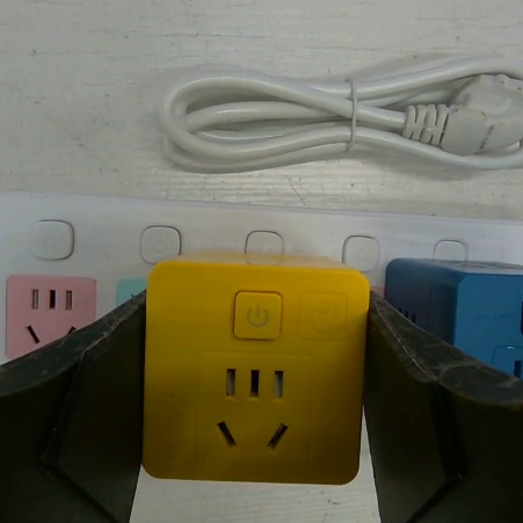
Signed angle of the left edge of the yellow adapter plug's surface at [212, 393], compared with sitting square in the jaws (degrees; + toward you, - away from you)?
2

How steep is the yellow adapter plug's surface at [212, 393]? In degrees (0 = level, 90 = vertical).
7°

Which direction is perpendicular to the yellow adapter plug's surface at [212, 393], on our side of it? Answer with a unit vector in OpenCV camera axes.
(0.00, 0.03, -1.00)

